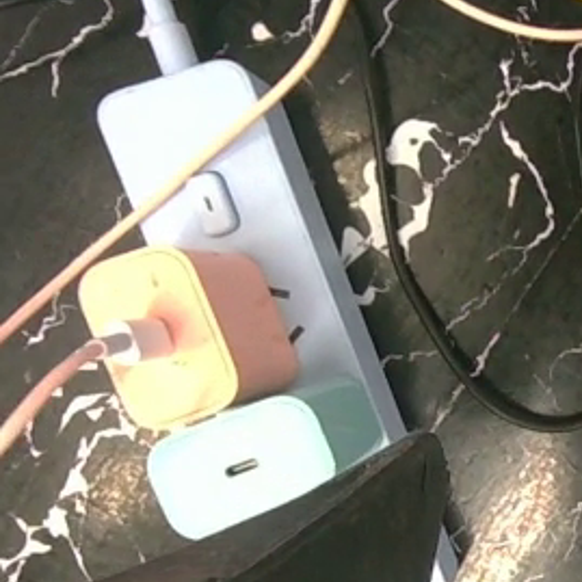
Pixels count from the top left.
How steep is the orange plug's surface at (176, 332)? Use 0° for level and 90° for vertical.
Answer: 4 deg
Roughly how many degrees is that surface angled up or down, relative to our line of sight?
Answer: 0 deg
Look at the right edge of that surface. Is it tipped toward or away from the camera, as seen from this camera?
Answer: toward
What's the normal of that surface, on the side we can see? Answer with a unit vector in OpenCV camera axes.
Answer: x=-0.30, y=-0.05, z=-0.95
